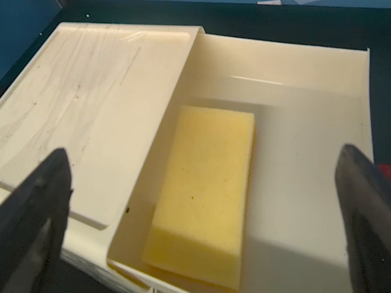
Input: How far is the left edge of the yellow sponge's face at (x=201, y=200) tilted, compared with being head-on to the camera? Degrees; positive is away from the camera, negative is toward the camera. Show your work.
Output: Normal (right, down, forward): [-0.13, -0.37, -0.92]
Result: 7
